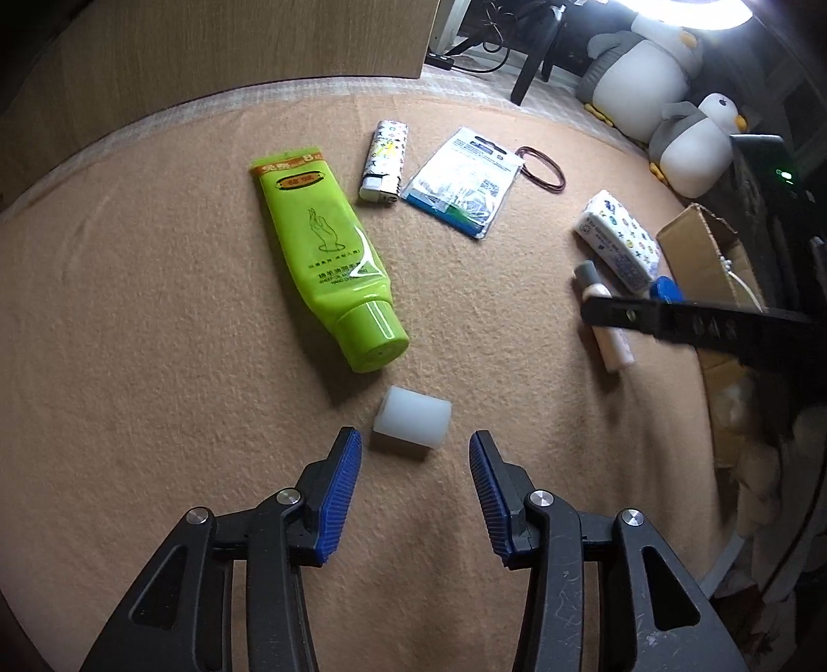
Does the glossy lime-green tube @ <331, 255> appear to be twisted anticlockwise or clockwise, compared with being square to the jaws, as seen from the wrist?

anticlockwise

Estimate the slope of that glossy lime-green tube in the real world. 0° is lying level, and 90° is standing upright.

7 degrees

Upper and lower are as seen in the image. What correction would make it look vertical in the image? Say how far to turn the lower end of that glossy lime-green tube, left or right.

turn it left by 25 degrees

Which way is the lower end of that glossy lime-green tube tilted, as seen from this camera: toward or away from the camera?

toward the camera

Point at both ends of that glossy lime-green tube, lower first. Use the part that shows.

<385, 365> and <282, 146>

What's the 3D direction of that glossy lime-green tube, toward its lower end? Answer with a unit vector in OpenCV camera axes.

x=0.46, y=0.83, z=-0.32

